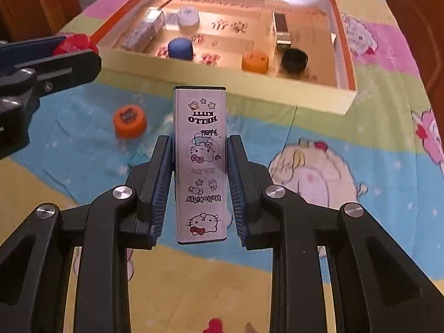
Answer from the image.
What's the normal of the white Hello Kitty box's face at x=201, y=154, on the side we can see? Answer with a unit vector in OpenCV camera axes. (0.16, 0.08, -0.98)
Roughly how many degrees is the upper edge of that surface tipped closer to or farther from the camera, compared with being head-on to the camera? 2 degrees closer
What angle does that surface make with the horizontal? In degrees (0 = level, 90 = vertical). 32 degrees
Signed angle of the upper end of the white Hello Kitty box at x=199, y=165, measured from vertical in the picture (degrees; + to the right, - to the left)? -1
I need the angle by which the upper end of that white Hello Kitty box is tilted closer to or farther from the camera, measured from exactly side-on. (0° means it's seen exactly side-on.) 4 degrees closer
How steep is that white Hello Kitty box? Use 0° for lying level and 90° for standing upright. 31 degrees
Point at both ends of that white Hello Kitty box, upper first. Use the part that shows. x=198, y=86 and x=201, y=243
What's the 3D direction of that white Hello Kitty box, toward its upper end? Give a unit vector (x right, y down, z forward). (-0.03, -1.00, -0.07)
